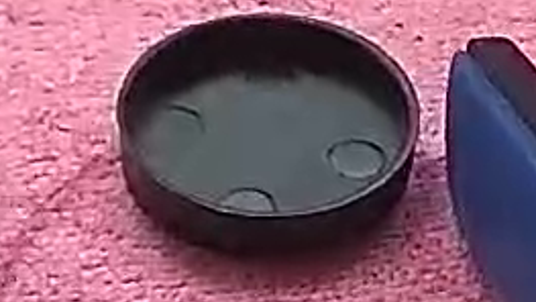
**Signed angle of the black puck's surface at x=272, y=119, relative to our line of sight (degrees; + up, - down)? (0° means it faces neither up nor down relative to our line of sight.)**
27

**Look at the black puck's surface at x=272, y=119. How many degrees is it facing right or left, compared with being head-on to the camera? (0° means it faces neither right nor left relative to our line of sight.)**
2° right

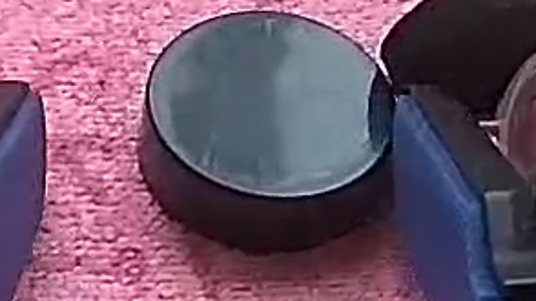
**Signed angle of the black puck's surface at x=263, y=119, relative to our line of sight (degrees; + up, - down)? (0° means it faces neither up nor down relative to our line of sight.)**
39

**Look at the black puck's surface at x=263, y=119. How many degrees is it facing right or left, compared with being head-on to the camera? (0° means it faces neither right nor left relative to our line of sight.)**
6° right

